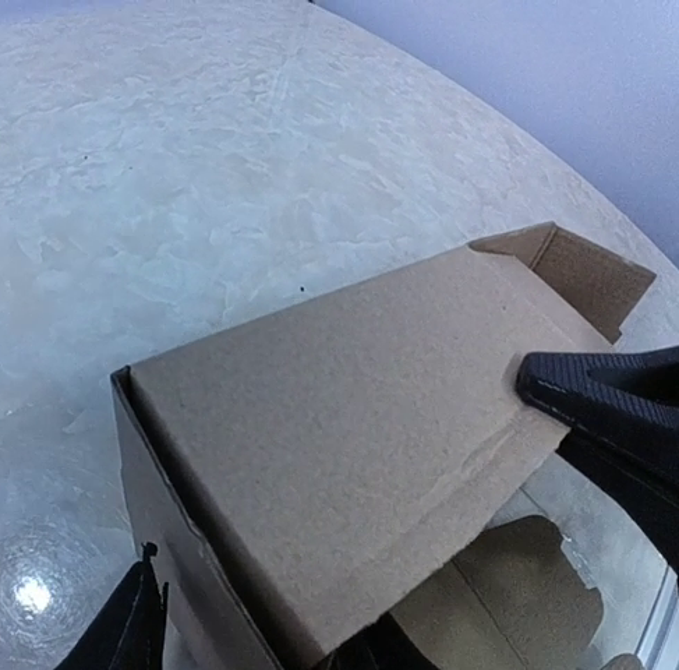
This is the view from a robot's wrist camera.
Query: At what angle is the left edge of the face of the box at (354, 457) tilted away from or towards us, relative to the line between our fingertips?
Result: 7° towards.
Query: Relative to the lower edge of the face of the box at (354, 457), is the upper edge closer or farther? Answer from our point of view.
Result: Farther.
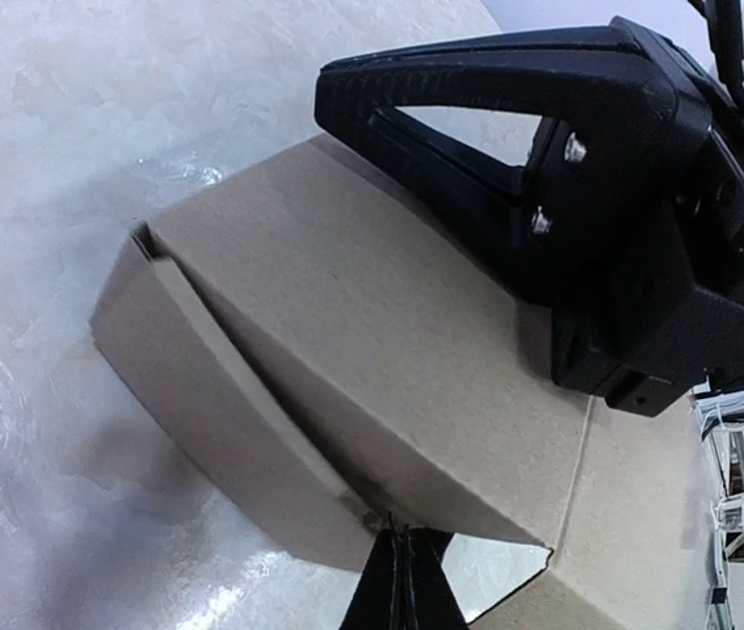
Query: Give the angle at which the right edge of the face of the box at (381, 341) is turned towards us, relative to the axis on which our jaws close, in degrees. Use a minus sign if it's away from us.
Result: -26
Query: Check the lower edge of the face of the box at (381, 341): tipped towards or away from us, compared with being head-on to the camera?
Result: Towards.
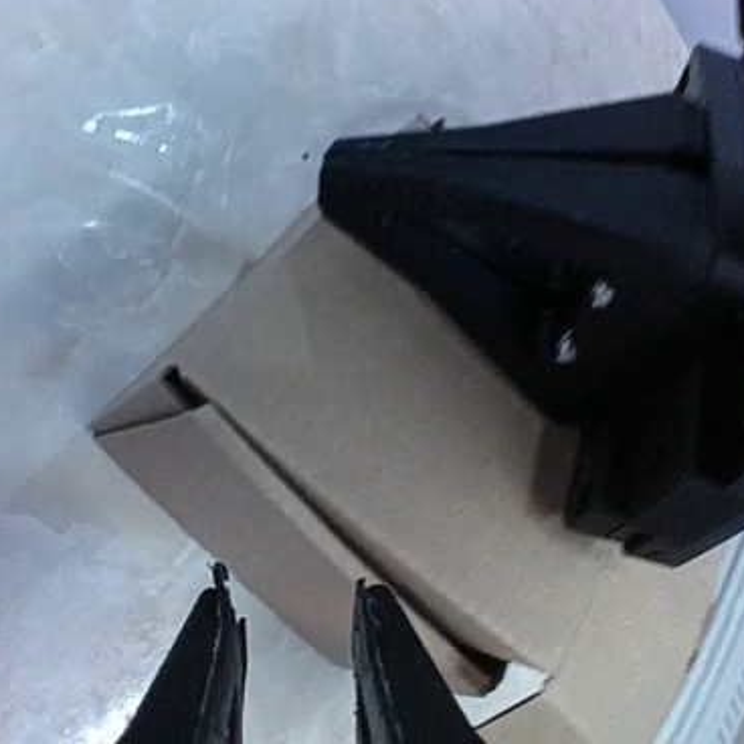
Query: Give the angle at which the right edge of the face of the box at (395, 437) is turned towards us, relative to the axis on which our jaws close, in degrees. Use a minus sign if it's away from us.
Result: -18
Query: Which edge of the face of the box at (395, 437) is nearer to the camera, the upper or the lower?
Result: Lower.
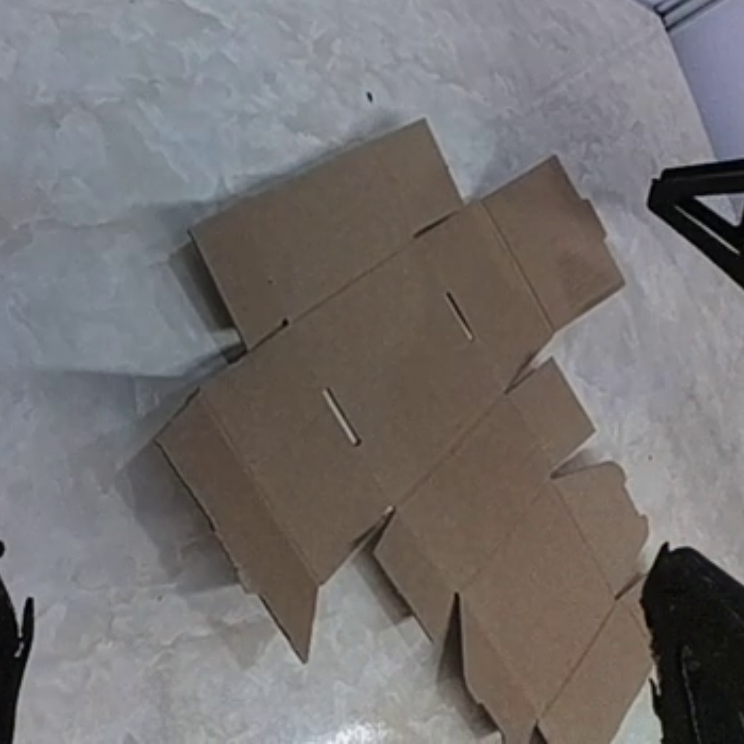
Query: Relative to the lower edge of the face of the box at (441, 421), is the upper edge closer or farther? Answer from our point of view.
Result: Farther.
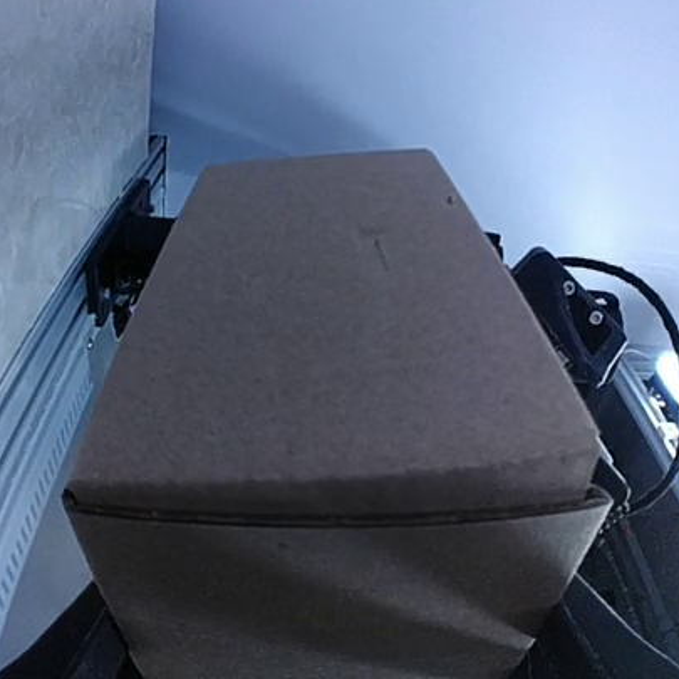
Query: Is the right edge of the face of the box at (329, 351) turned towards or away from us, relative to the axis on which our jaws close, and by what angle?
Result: 1° towards.
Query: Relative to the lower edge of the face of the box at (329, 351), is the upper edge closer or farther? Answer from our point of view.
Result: Farther.
